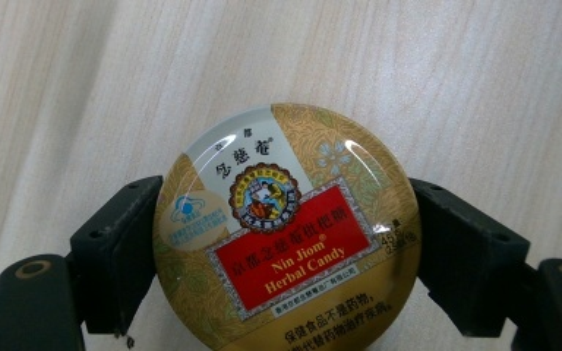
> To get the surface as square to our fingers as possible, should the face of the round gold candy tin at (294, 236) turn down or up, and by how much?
turn it down by 18 deg
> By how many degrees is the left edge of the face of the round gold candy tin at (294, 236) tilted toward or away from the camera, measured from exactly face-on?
toward the camera by 7 deg
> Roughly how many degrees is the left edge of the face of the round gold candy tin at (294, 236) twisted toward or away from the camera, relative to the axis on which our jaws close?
away from the camera by 1 deg
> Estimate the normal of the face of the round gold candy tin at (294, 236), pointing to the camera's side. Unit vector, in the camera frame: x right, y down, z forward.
[0.07, -0.01, -1.00]
